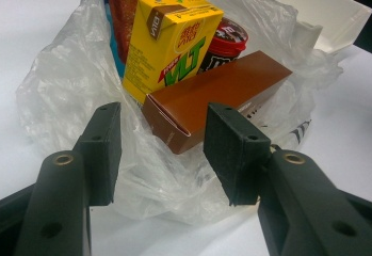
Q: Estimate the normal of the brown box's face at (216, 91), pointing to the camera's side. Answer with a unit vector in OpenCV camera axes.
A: (0.34, -0.62, -0.71)
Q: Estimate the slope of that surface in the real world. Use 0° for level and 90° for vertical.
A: 2°
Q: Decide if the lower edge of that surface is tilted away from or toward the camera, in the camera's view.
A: toward
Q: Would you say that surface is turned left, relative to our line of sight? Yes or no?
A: no
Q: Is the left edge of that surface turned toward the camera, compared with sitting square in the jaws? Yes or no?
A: yes
